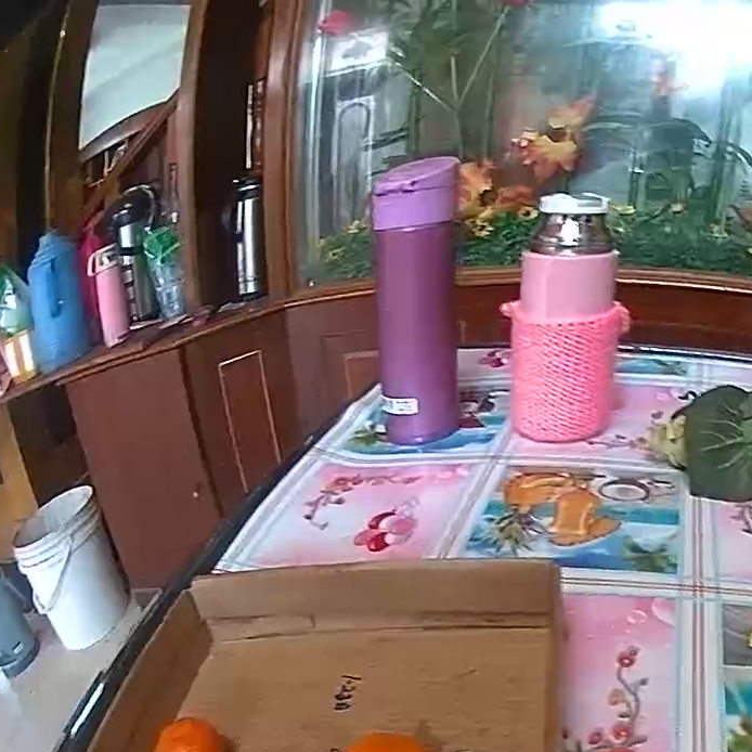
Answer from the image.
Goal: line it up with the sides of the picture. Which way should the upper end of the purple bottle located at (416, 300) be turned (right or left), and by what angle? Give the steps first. Ends: upper (419, 159); lower (423, 443)
Result: Turn it 1° right
